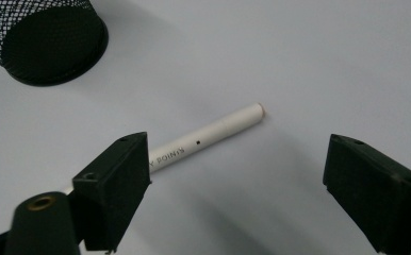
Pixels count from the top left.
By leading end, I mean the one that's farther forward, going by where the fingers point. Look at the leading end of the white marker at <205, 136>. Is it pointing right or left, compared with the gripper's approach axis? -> Right
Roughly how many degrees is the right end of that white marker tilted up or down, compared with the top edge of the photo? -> 25° up
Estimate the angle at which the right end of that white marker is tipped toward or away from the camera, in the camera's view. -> 7° away
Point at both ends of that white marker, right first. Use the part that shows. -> <263, 109> and <146, 164>
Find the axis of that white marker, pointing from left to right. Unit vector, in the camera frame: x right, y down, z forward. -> (0.90, -0.42, 0.13)
